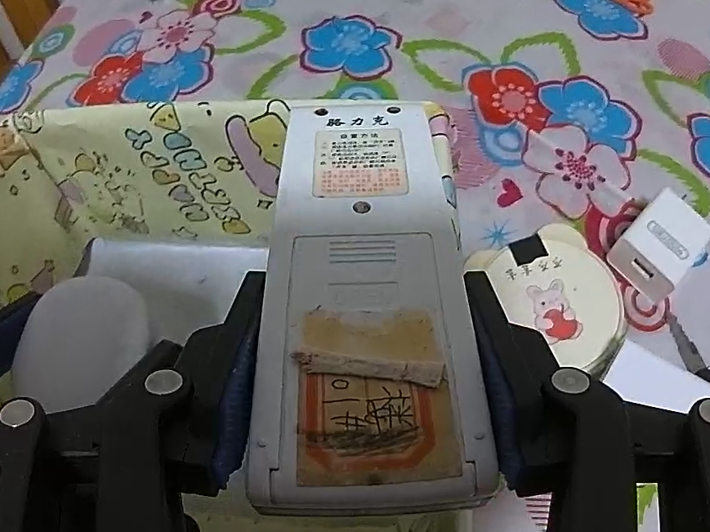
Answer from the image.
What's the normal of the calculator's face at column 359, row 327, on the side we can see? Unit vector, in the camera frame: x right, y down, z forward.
(-0.05, -0.63, -0.78)

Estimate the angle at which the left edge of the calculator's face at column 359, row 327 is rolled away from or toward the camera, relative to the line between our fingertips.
away by 2 degrees

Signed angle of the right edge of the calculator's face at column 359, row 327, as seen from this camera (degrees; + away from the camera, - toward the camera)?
-3

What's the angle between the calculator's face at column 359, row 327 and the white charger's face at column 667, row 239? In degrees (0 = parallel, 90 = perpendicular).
15 degrees

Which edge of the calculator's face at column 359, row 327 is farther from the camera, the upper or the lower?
upper

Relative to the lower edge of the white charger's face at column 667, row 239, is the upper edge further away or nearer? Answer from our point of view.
further away

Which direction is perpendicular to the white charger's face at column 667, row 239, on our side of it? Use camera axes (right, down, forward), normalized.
(-0.06, -0.41, -0.91)

